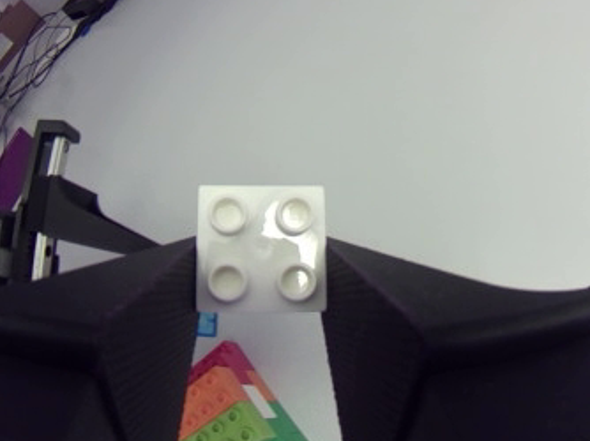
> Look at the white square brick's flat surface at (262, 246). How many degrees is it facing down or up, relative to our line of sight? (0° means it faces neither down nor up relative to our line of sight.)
up by 3°
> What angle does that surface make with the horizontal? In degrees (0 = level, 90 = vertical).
35°
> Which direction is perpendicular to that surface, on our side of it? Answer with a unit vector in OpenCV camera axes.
(0.10, -0.12, -0.99)
